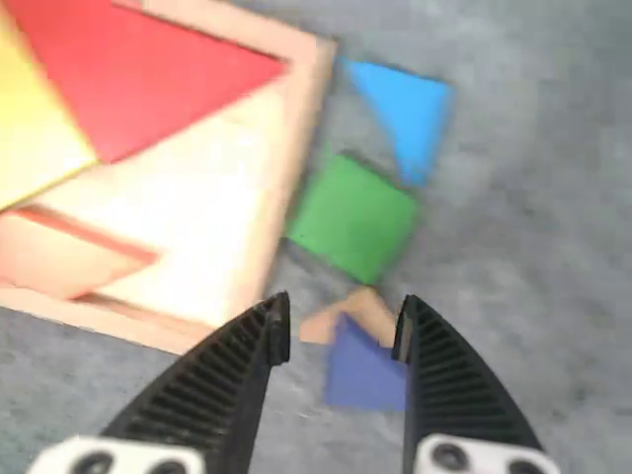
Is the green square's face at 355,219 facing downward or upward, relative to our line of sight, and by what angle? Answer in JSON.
{"direction": "down", "degrees": 14}
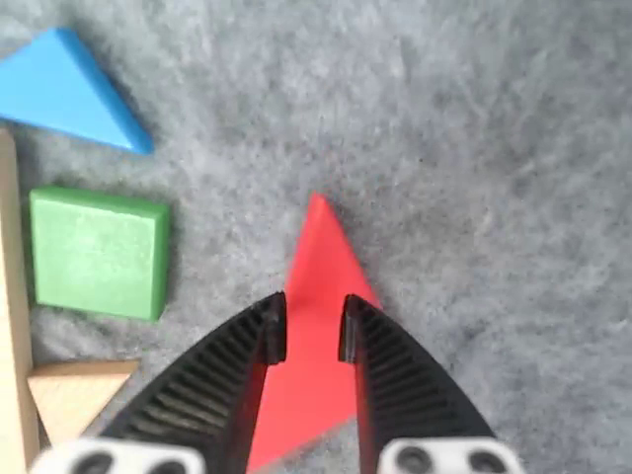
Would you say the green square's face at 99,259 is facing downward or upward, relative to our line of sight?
down
